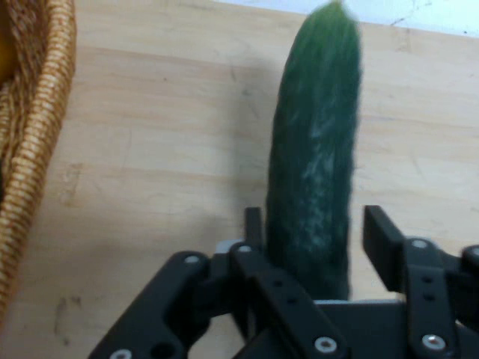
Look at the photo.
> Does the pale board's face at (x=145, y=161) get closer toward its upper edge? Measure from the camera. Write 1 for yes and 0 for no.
0
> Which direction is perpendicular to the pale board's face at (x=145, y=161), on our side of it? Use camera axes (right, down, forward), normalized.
x=0.15, y=-0.35, z=-0.92
